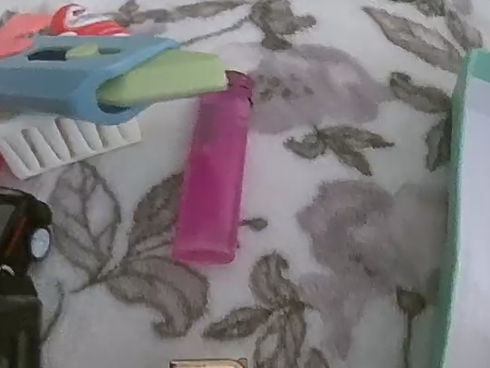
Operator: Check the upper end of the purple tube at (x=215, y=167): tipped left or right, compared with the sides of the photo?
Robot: right
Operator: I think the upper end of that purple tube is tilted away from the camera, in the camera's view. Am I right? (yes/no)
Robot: yes
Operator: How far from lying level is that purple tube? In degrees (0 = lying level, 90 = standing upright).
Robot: 1°
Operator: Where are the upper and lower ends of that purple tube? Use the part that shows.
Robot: (x=232, y=71) and (x=200, y=265)
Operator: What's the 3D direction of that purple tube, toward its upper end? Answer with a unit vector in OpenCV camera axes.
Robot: (0.11, -0.83, 0.55)
